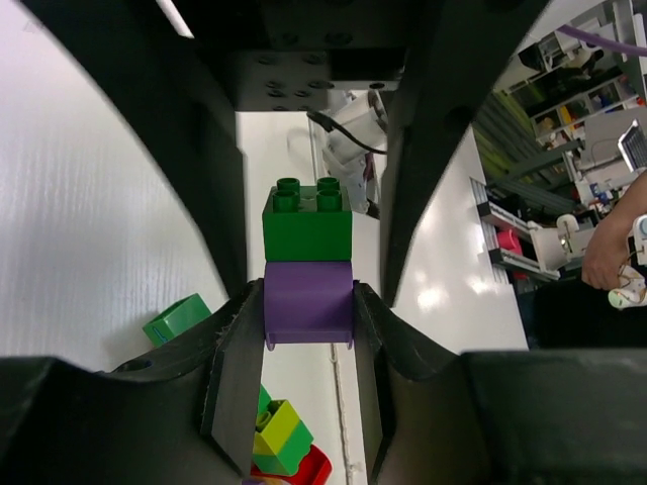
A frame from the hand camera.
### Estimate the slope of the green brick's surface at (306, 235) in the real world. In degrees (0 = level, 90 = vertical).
62 deg

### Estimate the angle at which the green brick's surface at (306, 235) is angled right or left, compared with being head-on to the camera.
3 deg left

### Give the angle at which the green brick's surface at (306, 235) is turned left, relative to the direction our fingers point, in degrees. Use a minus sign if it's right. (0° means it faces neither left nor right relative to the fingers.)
1

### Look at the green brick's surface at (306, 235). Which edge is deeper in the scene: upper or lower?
lower

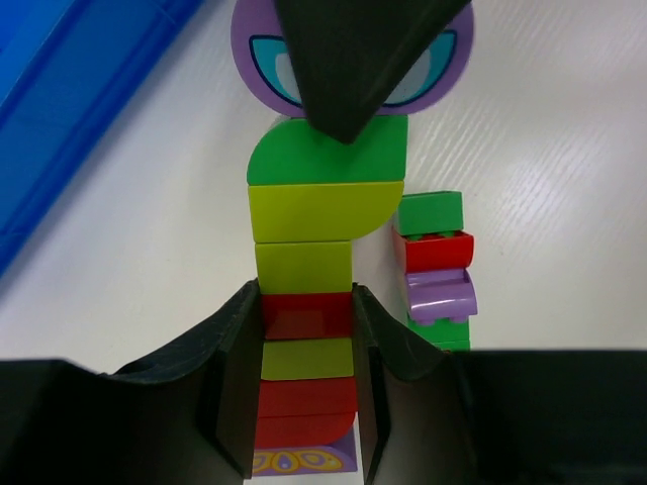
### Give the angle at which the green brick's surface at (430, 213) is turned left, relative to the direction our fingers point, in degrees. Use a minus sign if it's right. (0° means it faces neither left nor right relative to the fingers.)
6

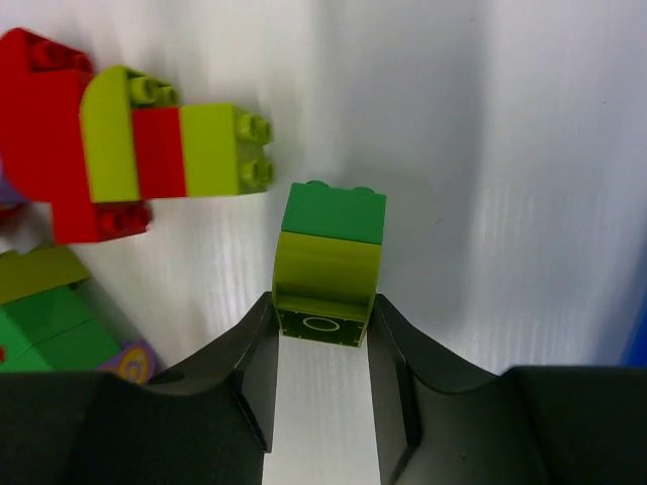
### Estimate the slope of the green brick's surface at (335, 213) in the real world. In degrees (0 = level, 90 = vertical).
39 deg

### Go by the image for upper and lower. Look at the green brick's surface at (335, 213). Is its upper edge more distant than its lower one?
yes

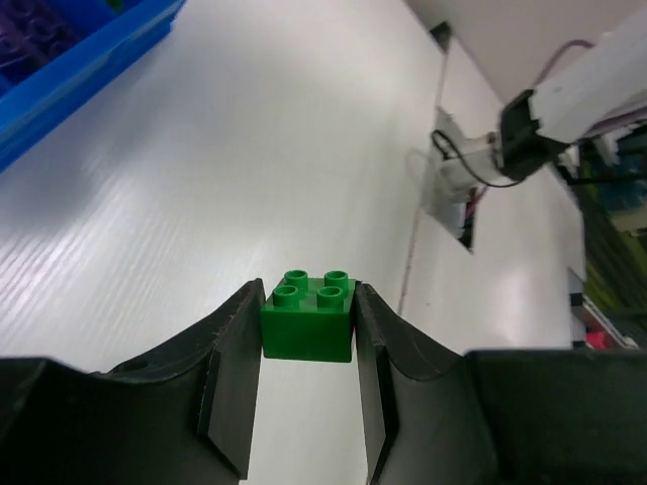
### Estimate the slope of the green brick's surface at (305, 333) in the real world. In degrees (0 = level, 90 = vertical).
59 deg

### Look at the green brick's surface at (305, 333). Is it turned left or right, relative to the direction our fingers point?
left

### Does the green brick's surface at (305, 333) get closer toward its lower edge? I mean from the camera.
no

